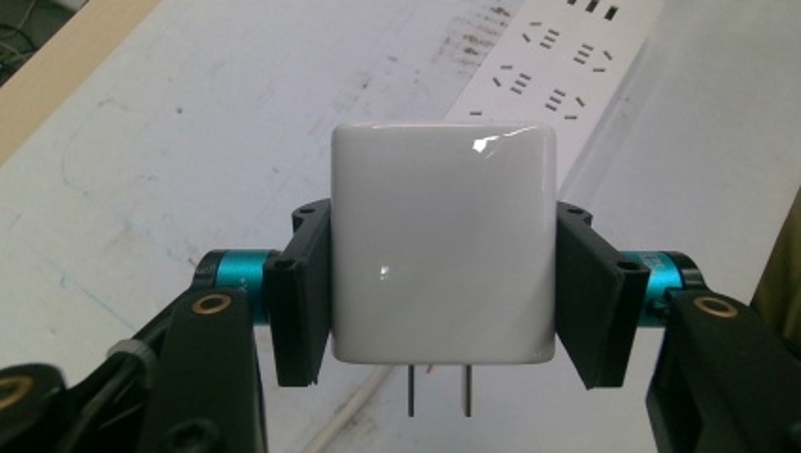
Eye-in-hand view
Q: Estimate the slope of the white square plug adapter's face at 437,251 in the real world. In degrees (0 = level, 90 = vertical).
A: 20°.
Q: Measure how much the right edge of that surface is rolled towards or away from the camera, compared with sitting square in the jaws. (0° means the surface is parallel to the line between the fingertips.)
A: 2° towards.
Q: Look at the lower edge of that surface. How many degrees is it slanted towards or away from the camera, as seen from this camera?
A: 6° away.
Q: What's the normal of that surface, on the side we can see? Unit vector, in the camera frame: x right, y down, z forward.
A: [-0.03, 0.04, -1.00]
